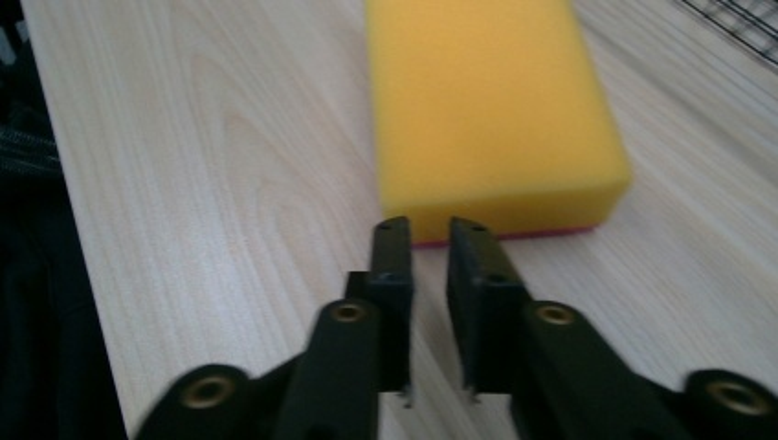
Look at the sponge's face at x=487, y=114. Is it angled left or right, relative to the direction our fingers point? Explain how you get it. Normal (right, down, forward): x=-0.13, y=-0.37, z=-0.92
Fingers: x=-0.01, y=-0.31, z=0.95
Result: Left.
